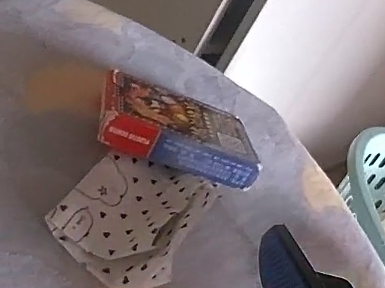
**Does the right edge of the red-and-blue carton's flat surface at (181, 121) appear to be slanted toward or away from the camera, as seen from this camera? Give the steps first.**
Normal (right, down, forward): x=0.47, y=-0.78, z=-0.41
Result: Away.

